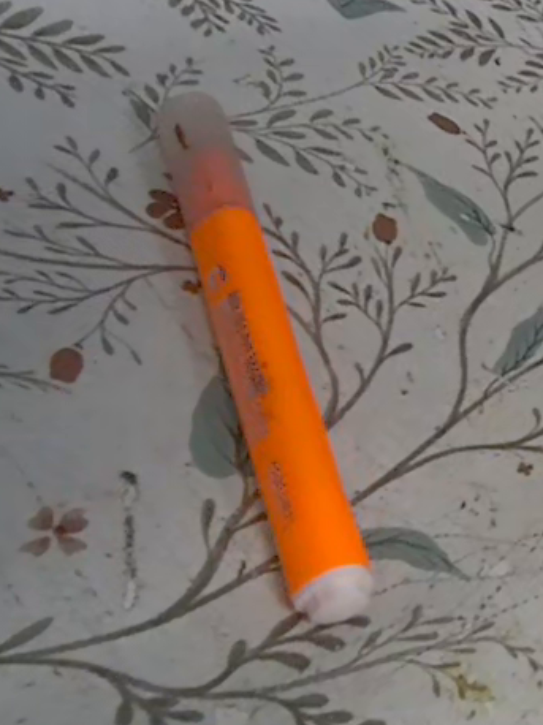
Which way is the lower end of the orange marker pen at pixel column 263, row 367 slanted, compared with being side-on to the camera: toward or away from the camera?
Toward the camera.
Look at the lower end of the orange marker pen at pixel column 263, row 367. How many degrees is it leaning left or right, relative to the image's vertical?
17 degrees right.
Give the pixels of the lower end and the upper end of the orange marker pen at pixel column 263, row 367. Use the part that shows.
column 340, row 621 and column 181, row 93
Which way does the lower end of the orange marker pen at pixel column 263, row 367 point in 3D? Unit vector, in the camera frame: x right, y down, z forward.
(0.22, 0.79, -0.57)
